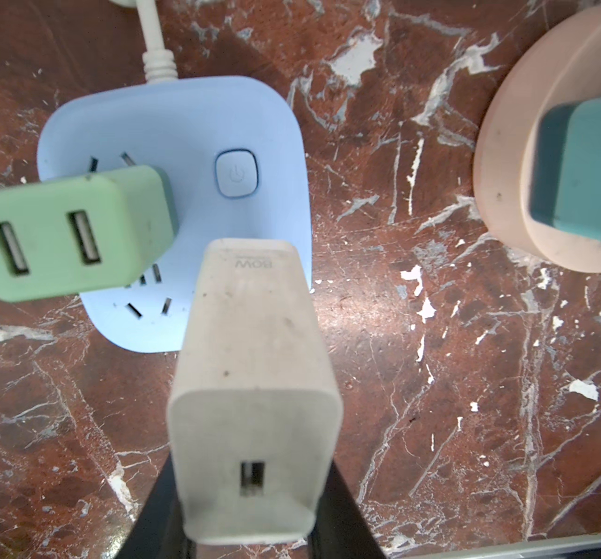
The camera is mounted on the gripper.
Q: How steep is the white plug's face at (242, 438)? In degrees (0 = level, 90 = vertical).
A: 4°
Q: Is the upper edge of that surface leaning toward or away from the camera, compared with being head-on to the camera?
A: toward
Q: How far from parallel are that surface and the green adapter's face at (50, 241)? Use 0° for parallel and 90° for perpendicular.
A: 5°
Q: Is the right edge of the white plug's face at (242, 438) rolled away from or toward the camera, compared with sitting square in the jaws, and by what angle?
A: 1° away
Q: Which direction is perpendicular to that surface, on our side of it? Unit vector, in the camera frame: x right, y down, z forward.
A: [0.14, 0.44, -0.88]
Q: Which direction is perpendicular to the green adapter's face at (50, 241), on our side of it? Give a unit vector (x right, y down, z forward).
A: [0.15, 0.37, -0.92]
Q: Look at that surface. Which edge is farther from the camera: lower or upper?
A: lower
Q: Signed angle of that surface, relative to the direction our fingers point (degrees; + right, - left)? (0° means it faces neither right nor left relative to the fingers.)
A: 1
